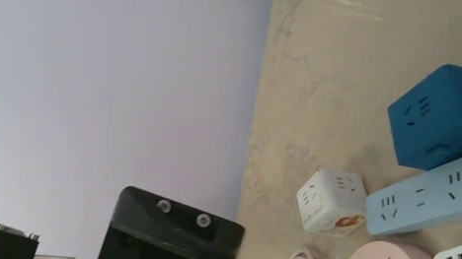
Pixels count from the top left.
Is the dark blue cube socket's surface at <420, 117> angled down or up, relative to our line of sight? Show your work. Normal (right, down, forward): [-0.92, -0.19, -0.33]
Result: up
